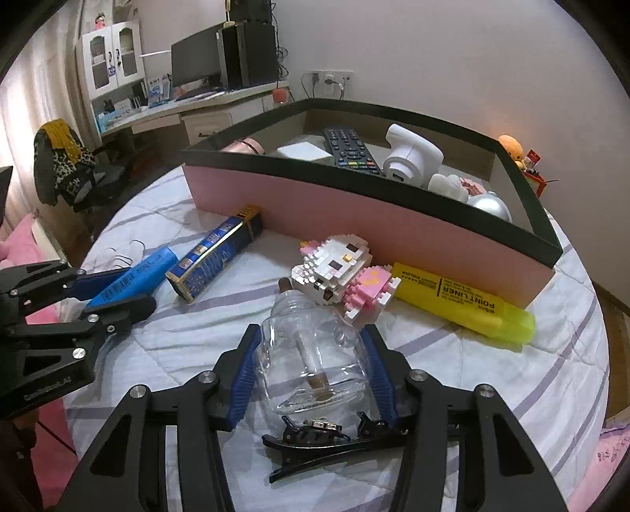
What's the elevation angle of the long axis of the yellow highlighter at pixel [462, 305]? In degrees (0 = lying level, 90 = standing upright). 3°
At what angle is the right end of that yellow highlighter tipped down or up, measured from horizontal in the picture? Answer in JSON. {"direction": "down", "degrees": 23}
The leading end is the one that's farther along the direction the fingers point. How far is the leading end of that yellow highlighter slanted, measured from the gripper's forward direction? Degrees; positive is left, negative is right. 60
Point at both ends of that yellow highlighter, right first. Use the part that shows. [532, 335] and [389, 275]
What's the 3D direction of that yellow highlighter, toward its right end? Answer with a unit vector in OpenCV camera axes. [0.85, 0.32, -0.42]
